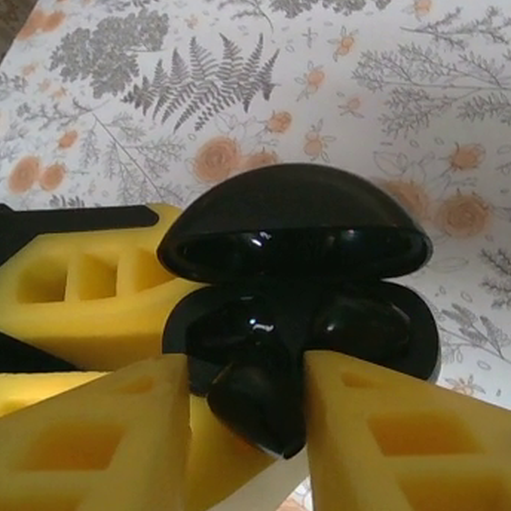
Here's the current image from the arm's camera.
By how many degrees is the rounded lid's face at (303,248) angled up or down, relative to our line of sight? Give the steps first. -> Normal (right, down, forward): x=-0.06, y=0.83, z=-0.56
Result: 55 degrees down
